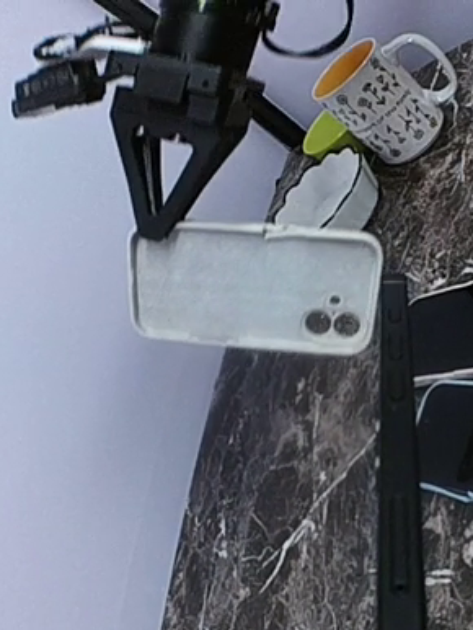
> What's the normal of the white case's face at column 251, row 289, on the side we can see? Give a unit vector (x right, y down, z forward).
[-0.25, 0.29, -0.92]
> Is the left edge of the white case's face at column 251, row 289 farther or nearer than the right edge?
farther
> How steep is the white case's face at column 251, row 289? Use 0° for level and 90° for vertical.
65°
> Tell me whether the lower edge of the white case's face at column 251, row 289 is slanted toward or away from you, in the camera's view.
away from me
